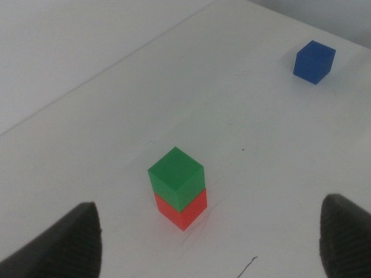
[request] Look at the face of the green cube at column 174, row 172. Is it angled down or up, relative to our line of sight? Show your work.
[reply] Normal (right, down, forward): [-0.07, -0.59, -0.81]
Result: Up.
